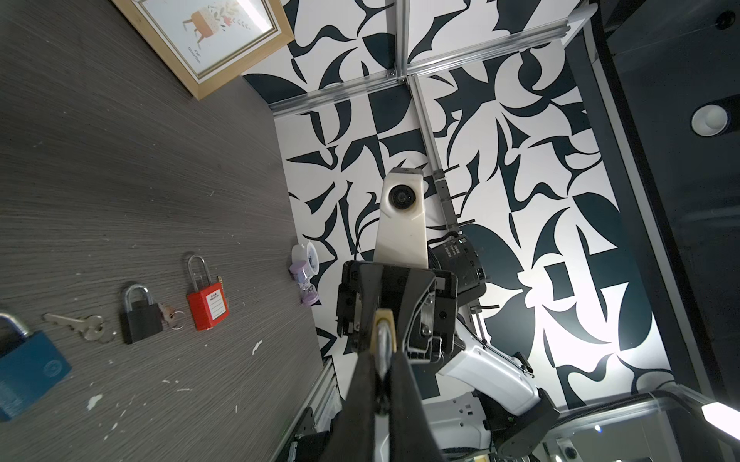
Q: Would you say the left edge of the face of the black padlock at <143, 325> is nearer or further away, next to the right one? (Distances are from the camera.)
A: nearer
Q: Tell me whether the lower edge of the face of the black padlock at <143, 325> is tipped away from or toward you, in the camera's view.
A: toward
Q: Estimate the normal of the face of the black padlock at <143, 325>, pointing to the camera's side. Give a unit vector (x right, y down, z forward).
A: x=0.95, y=-0.28, z=-0.14
